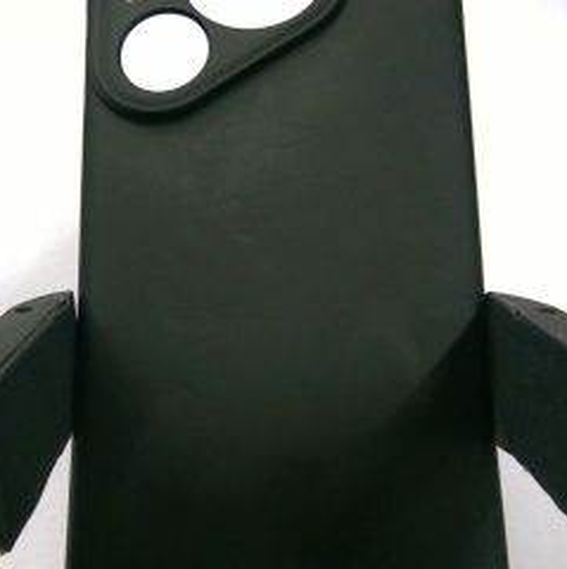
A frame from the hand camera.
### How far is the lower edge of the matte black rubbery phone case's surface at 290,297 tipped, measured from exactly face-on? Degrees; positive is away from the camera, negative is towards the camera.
-4

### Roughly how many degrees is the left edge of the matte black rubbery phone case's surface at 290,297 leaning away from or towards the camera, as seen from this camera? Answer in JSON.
{"direction": "towards", "degrees": 5}

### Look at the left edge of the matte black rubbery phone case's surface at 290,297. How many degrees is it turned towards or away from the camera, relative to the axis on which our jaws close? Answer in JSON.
{"direction": "away", "degrees": 1}

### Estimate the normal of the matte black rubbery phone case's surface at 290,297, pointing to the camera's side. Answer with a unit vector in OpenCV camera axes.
[0.08, -0.09, -0.99]

